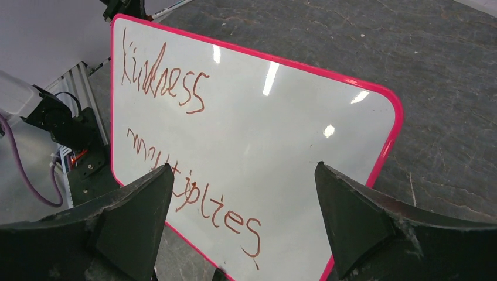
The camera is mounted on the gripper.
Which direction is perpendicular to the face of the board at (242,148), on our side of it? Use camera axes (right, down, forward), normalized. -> x=-0.58, y=0.20, z=-0.79
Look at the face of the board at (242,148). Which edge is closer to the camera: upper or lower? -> Upper
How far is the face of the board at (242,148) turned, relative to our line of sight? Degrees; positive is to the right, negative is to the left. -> -38
